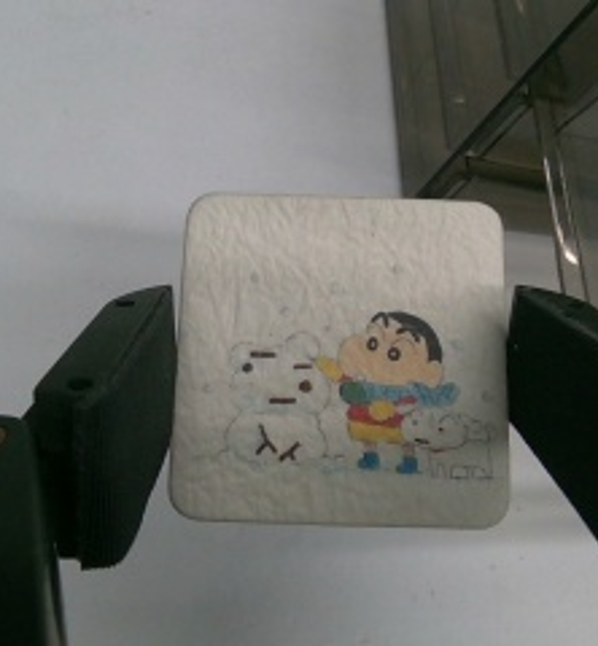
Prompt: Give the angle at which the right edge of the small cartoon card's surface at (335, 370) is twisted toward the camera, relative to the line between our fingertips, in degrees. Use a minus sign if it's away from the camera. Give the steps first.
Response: Normal (right, down, forward): [-0.02, -0.22, -0.98]
Line between the fingertips: [1.00, 0.00, 0.00]
Result: 1

